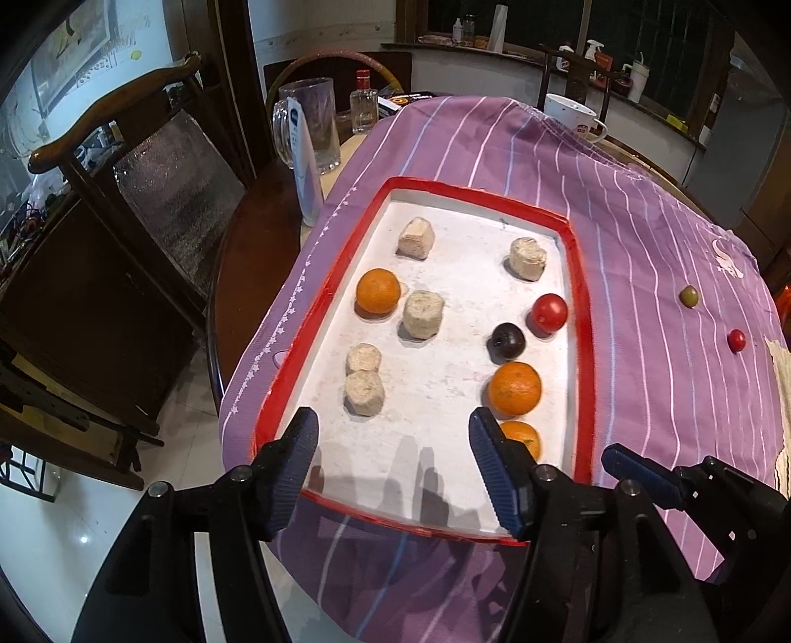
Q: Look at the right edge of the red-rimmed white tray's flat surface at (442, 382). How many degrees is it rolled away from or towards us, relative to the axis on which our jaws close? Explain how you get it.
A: Normal (right, down, forward): x=0.00, y=-0.54, z=-0.84
Line between the fingertips: x=1.00, y=0.01, z=0.02
Result: towards us by 1°
